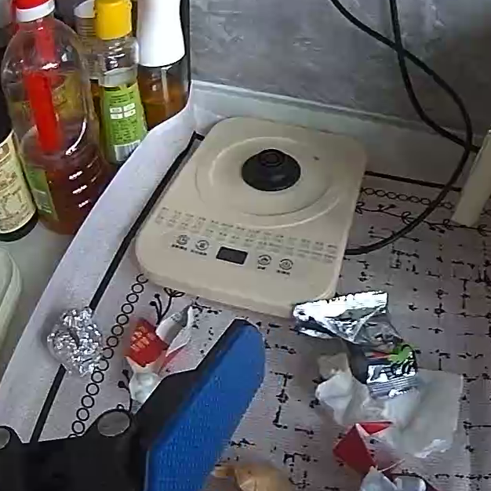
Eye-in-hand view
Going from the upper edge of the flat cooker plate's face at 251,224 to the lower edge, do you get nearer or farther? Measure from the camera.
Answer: nearer
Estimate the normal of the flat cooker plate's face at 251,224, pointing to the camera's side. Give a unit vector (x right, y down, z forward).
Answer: [-0.06, -0.68, -0.73]
